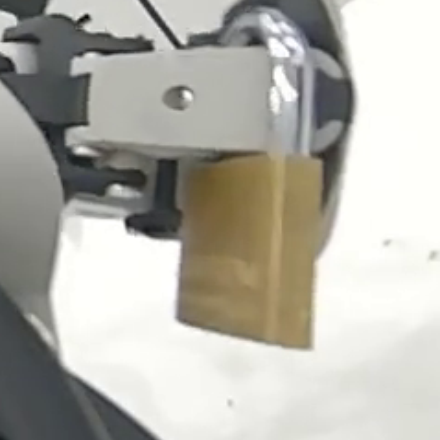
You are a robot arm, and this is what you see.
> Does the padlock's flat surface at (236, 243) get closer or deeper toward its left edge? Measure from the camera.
deeper
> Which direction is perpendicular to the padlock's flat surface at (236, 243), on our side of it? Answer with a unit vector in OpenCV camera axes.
(-0.77, 0.03, -0.63)
